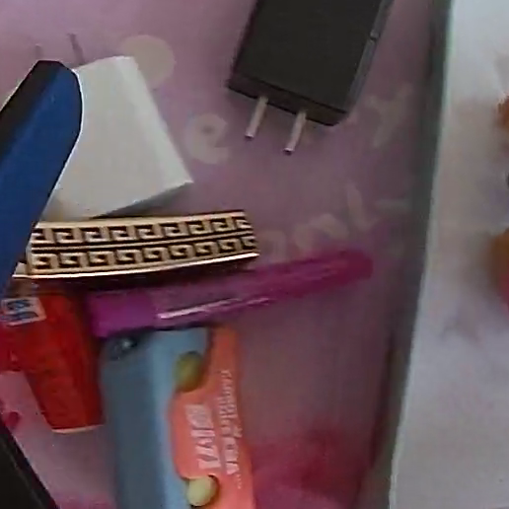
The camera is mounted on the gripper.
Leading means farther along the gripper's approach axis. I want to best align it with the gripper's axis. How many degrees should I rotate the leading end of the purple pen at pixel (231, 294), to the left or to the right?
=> Turn it 60 deg left.
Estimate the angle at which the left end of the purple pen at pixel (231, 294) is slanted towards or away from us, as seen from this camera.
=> 24 deg towards.
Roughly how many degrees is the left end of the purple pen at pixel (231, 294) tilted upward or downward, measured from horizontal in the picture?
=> 13 deg down.
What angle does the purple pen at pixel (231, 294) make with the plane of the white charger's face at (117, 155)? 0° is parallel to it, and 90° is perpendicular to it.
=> 11 deg.
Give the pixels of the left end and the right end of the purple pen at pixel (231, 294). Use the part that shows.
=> (88, 319) and (370, 255)
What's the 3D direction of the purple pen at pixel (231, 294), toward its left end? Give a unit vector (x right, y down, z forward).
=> (-0.88, 0.21, -0.43)
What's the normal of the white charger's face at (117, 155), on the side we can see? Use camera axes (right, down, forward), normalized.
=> (0.23, -0.12, -0.97)
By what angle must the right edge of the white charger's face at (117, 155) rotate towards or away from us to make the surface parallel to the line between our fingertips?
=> Turn it 16 deg towards us.
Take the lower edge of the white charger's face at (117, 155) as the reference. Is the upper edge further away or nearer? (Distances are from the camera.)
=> Further away.
